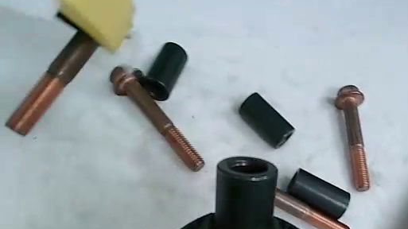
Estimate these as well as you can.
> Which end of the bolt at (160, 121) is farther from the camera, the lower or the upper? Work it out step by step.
Ends: lower (201, 168); upper (113, 68)
Axis, upper to lower (right, down, forward): (0.62, 0.67, -0.40)
Result: Upper.
